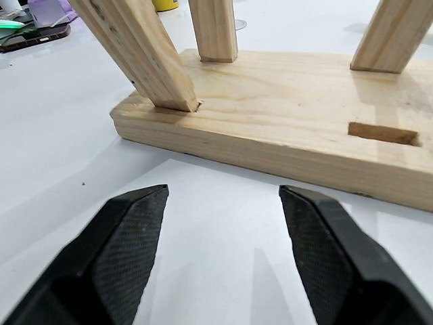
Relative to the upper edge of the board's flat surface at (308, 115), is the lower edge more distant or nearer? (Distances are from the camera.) Nearer.
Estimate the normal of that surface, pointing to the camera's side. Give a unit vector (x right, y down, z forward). (-0.13, -0.68, -0.72)
